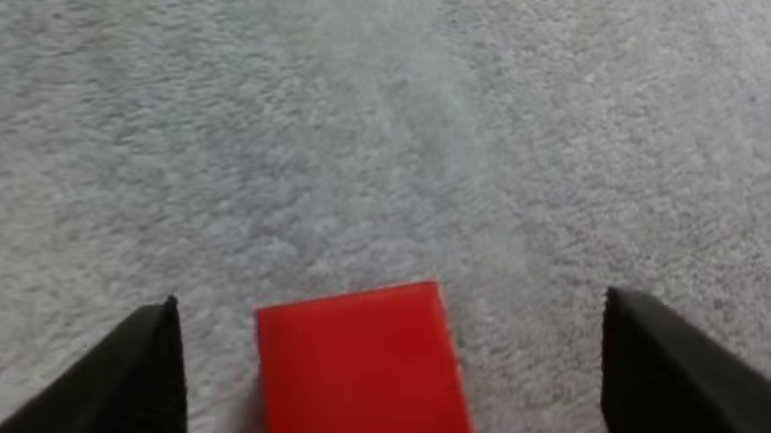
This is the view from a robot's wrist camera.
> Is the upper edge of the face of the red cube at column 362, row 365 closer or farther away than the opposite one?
farther away
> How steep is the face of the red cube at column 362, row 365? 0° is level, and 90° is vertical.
2°
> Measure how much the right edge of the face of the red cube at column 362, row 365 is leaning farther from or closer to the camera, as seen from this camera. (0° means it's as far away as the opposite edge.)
4° farther
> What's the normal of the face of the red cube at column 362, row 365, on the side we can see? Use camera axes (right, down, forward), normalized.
[0.09, -0.41, -0.91]
